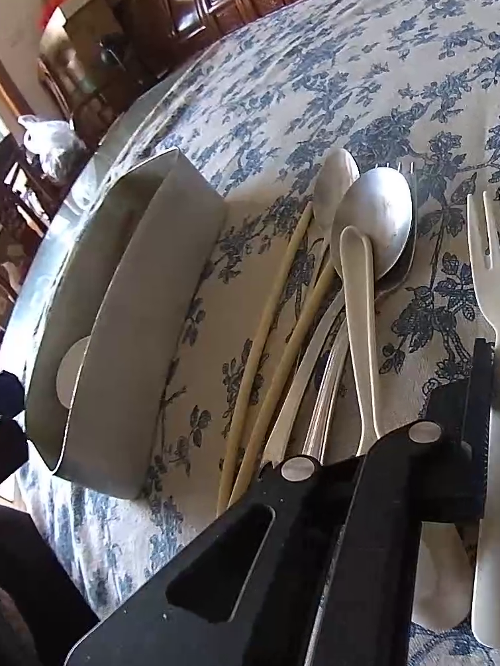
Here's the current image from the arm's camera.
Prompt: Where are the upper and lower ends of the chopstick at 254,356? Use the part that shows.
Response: 312,202 and 220,516

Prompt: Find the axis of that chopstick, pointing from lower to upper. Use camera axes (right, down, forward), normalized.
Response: x=0.34, y=-0.91, z=0.23

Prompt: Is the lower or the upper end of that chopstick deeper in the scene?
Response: upper

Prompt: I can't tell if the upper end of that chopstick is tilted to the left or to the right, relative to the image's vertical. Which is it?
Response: right

